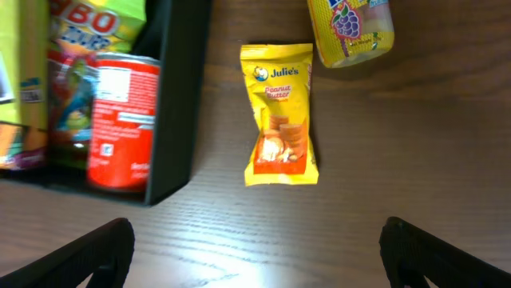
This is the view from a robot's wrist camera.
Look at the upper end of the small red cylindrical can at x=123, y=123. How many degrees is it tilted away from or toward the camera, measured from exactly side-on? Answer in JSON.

{"direction": "toward", "degrees": 4}

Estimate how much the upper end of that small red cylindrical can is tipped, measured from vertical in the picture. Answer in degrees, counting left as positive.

-5

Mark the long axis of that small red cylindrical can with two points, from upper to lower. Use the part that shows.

x=129, y=53 and x=117, y=191

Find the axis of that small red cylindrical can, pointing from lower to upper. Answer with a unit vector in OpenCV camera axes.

[0.13, -0.99, -0.08]

